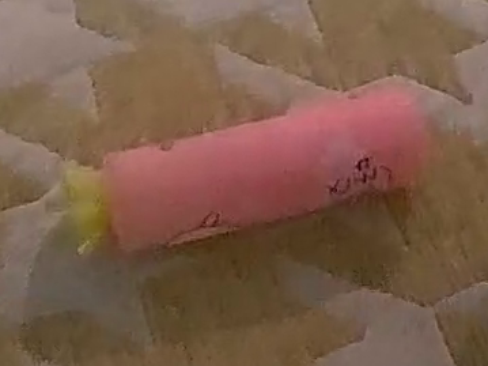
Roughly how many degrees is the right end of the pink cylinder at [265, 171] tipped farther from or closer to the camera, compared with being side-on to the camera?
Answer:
12 degrees farther
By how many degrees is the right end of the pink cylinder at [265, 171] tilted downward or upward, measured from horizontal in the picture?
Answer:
16 degrees up
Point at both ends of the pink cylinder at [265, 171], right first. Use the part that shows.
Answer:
[424, 123] and [105, 214]
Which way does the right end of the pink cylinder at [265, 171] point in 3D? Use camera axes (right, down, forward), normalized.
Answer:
x=0.95, y=-0.27, z=0.17
